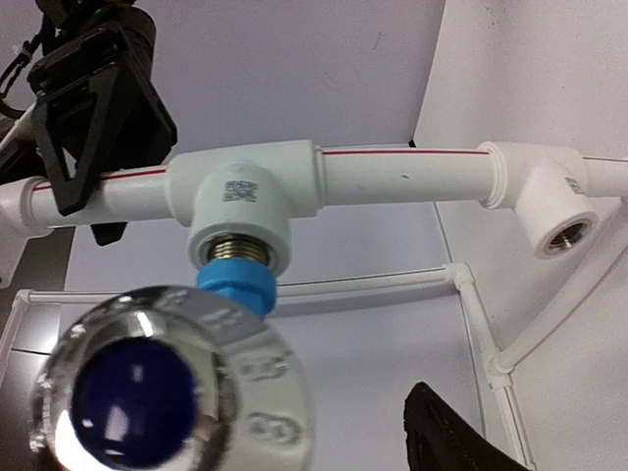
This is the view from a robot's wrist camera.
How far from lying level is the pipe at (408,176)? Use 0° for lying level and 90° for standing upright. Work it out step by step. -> Ends: right (494,177); left (323,177)
Axis, left to right (right, down, forward): [1.00, -0.04, 0.07]
Up: [-0.99, 0.10, 0.00]
Result: 85°
